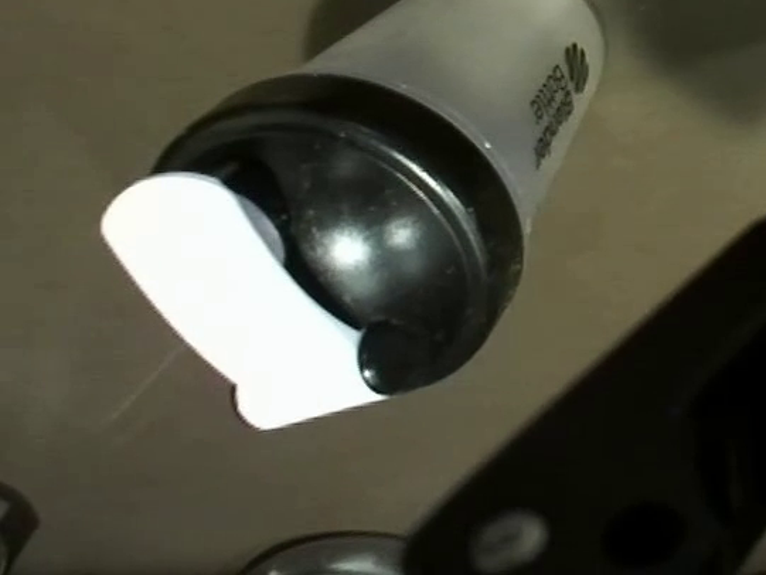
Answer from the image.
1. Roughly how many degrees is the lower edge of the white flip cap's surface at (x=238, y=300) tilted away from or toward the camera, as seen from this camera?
away from the camera by 39 deg
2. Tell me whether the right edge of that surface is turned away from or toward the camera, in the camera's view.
toward the camera
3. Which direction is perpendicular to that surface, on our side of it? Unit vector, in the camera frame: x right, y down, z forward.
[-0.32, 0.58, -0.75]
